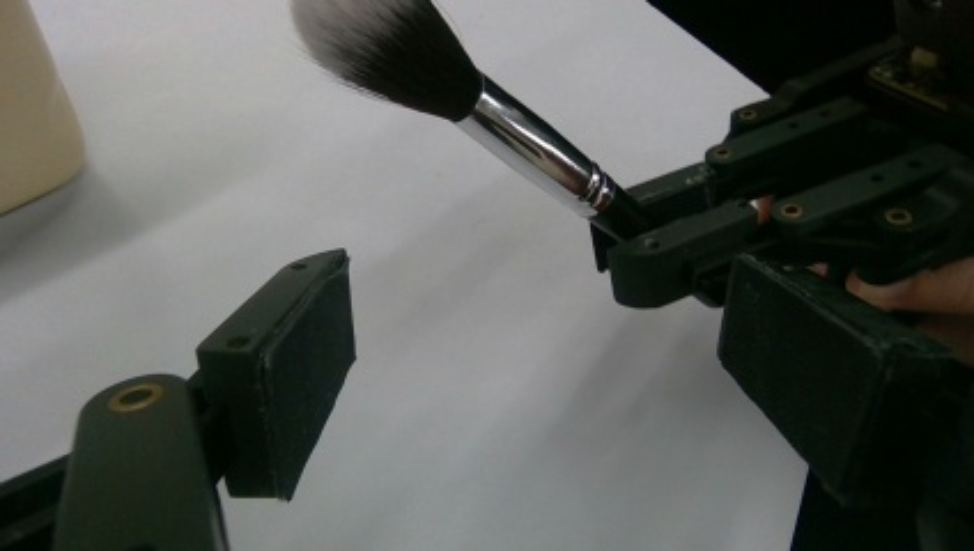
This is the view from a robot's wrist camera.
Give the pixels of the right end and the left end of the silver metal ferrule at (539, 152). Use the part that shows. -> (607, 203) and (469, 100)
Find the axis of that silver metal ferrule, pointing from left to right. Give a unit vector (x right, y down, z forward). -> x=0.73, y=0.36, z=0.58
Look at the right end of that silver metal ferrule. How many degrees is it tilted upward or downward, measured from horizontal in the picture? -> 37° downward
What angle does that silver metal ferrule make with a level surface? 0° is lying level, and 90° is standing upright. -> 24°
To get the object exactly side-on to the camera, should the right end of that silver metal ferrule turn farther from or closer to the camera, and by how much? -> turn it 35° closer to the camera
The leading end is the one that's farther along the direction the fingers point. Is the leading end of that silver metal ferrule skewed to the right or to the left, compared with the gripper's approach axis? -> to the right
